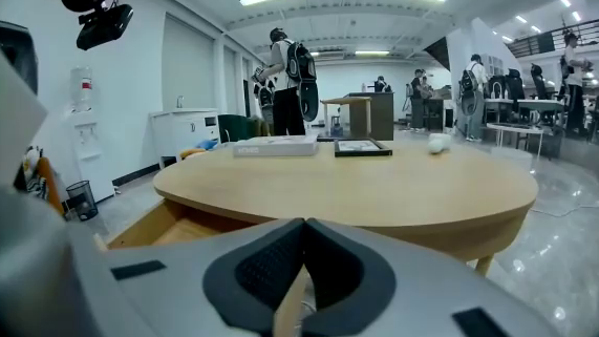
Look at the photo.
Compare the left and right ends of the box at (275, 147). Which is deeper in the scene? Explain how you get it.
Ends: right (317, 145); left (231, 149)
Axis, left to right (right, down, forward): (0.98, -0.03, -0.17)
Result: The left end

